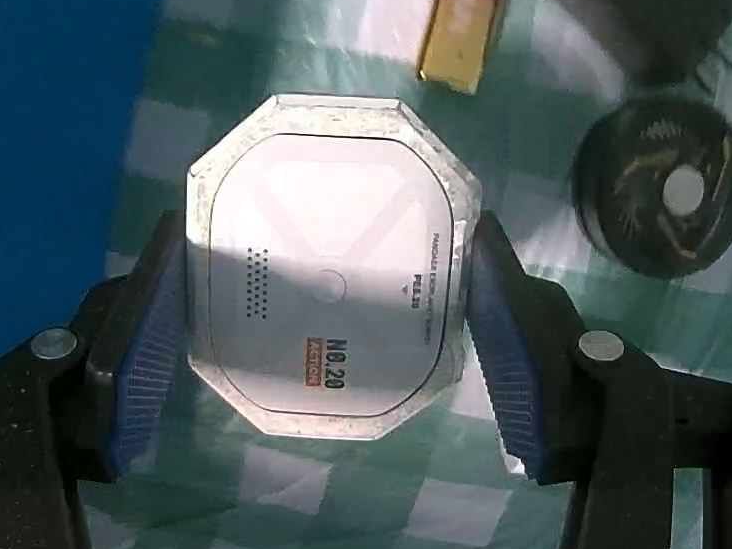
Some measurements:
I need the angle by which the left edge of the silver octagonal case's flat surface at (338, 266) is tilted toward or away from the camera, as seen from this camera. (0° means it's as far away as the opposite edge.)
3° away

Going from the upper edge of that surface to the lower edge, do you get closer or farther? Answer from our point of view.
farther

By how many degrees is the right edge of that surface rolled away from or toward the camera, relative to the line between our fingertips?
4° toward

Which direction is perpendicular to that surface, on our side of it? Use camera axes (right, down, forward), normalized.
[-0.01, 0.28, -0.96]

